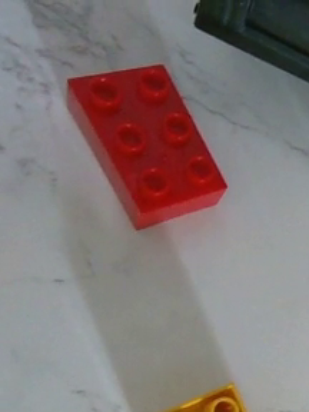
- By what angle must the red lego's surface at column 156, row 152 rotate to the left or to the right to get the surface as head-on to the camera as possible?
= turn it to the left by 6 degrees
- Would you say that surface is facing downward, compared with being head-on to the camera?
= no
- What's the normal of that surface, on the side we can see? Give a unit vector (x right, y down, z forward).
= [0.08, -0.30, -0.95]
